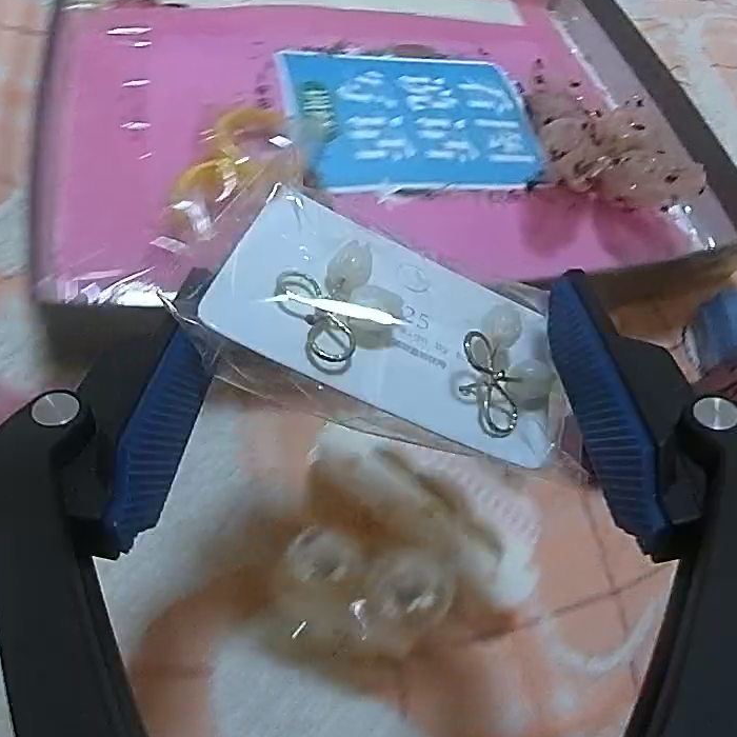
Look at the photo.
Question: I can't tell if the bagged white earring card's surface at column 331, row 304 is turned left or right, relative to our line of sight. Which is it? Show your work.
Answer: Normal (right, down, forward): [0.25, -0.40, -0.88]
Result: Right.

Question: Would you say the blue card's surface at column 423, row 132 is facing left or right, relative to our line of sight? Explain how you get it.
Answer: Normal (right, down, forward): [0.29, -0.38, -0.88]
Result: Right.

